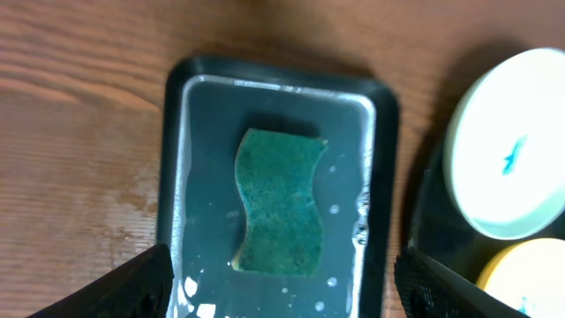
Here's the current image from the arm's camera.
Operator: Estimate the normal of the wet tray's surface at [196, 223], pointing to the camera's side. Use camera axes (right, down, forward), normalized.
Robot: [0.19, 0.03, -0.98]
